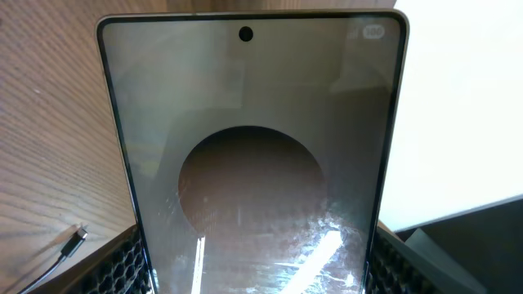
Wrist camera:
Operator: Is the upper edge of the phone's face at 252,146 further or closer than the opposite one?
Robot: Closer.
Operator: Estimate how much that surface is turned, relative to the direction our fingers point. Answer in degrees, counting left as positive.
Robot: 3
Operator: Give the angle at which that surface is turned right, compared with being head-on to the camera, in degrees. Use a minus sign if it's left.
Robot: -6
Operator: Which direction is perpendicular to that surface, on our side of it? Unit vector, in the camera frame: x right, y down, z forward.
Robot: [-0.06, 0.36, -0.93]
